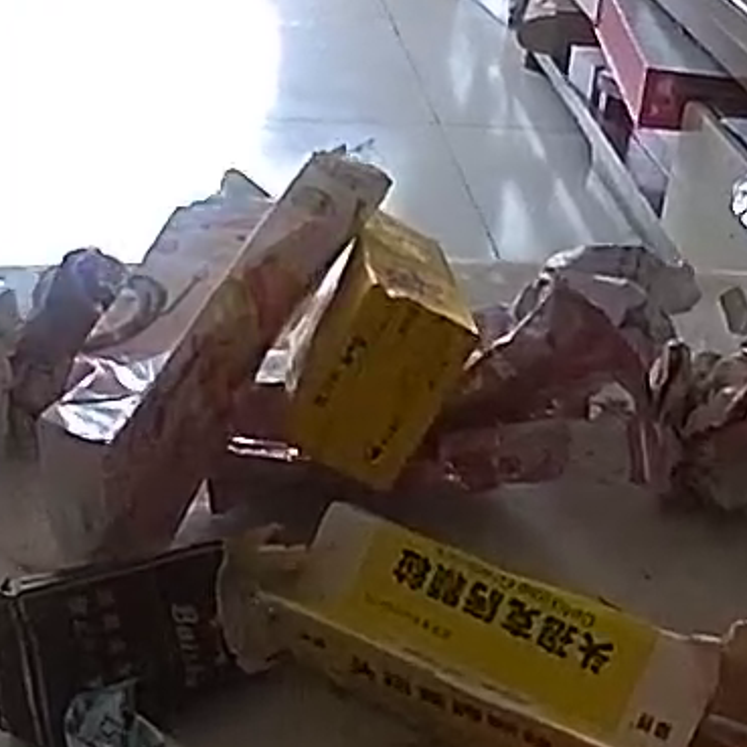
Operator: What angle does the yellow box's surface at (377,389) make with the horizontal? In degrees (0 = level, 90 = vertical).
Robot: 74°
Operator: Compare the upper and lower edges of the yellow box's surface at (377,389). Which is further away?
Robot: Lower
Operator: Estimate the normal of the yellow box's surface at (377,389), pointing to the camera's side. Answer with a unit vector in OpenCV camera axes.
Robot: (0.03, 0.29, -0.96)
